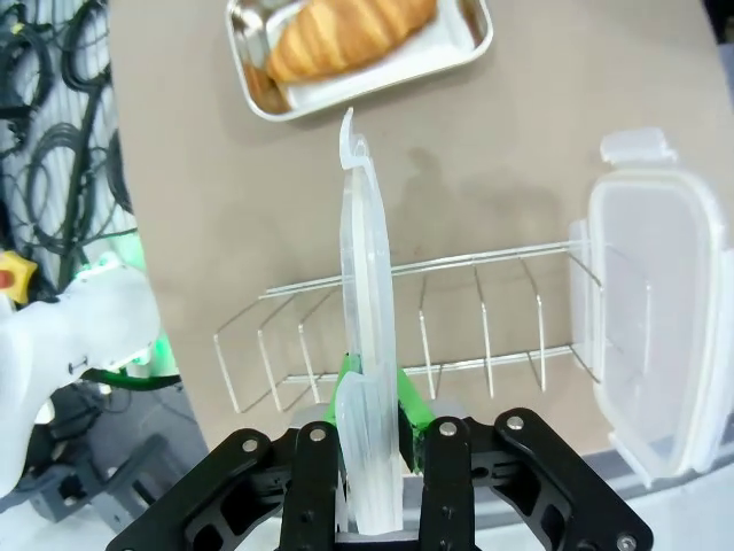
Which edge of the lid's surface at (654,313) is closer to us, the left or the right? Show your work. Normal (right, down, forward): [-0.98, 0.16, 0.09]
Result: right
